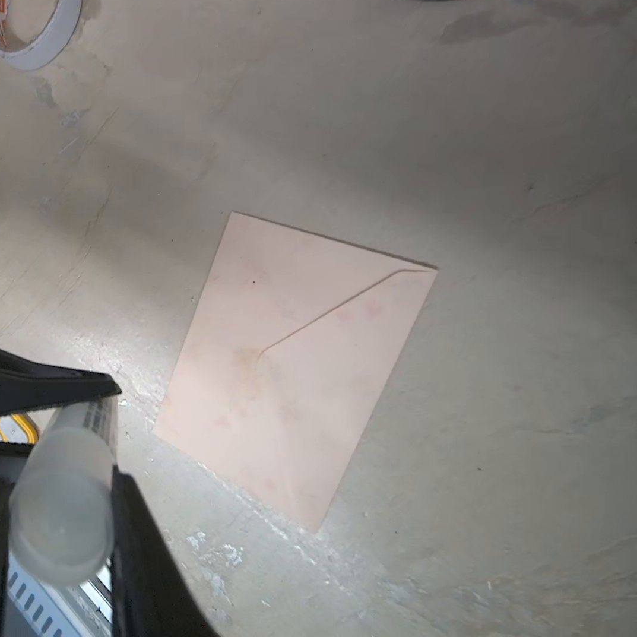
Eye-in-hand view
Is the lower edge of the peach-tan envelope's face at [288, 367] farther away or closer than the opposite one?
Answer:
farther away
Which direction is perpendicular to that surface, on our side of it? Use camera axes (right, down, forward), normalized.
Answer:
(0.02, 0.09, -1.00)
